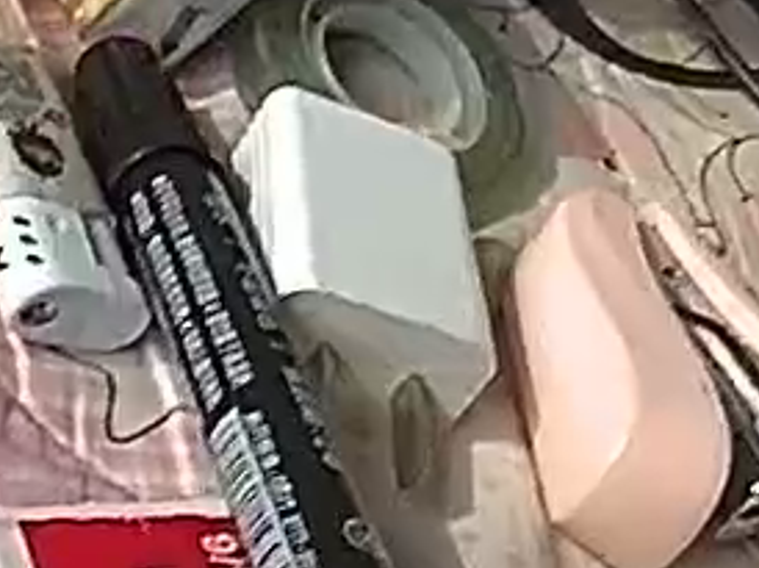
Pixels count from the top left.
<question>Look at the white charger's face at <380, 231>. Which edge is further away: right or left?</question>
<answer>The right edge.</answer>
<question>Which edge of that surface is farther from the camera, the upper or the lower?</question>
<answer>The upper edge.</answer>
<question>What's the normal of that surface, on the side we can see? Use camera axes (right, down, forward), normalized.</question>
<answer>(0.46, -0.66, -0.59)</answer>
